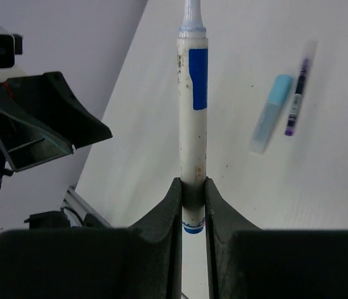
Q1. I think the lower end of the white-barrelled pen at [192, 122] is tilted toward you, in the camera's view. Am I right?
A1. No

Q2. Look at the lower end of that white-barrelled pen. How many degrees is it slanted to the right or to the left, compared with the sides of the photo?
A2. 1 degree to the right

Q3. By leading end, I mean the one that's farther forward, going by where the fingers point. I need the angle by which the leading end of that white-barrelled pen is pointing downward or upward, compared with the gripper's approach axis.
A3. 64 degrees upward

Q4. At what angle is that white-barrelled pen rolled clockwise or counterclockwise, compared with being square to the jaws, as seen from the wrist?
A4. 0 degrees

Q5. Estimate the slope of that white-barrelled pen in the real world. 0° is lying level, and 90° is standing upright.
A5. 33 degrees

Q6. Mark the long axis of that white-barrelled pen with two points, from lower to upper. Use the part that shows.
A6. [194, 233] and [191, 0]

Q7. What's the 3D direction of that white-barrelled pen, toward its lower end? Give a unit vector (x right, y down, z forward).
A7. x=0.04, y=0.92, z=0.40

